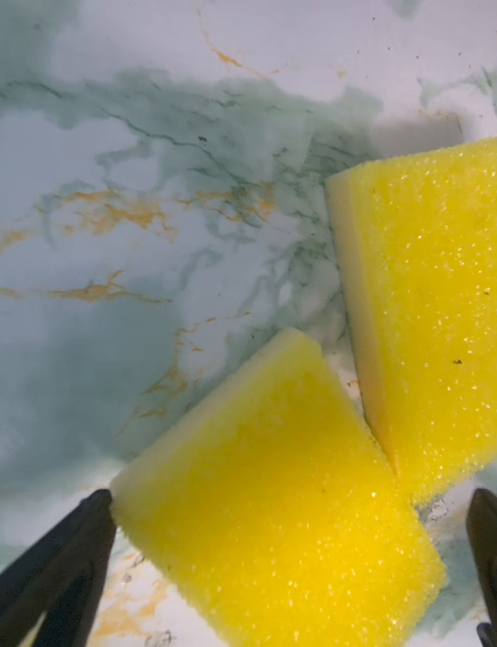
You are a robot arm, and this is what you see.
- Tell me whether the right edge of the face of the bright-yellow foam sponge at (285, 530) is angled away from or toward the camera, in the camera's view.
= Away
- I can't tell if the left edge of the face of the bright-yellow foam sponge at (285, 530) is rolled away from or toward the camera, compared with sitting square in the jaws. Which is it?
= Toward
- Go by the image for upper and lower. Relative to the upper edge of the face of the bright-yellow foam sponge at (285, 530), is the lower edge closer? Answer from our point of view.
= No
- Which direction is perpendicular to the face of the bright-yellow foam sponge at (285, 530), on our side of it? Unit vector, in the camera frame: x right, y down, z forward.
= x=0.28, y=0.14, z=-0.95
